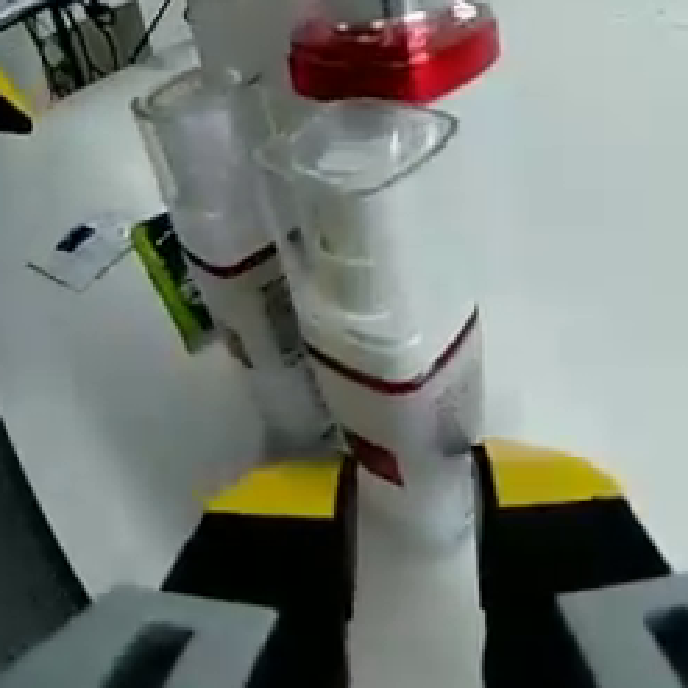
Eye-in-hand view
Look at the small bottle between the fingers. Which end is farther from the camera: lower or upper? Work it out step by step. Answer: Ends: upper (348, 101); lower (432, 548)
Axis, lower to upper (right, down, forward): [-0.18, -0.71, -0.68]
Result: The lower end.
